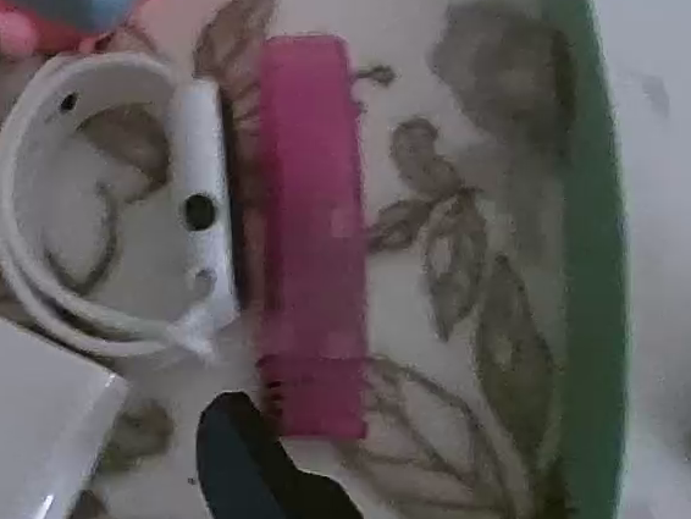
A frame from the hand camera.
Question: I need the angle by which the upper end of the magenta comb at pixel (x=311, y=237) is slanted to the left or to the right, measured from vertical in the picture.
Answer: 0°

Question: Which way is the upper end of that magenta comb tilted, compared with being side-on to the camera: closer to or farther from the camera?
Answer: farther

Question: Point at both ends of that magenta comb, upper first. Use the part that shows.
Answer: (x=303, y=35) and (x=303, y=439)

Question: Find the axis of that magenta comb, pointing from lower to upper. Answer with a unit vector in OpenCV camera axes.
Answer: x=-0.02, y=-0.96, z=0.29

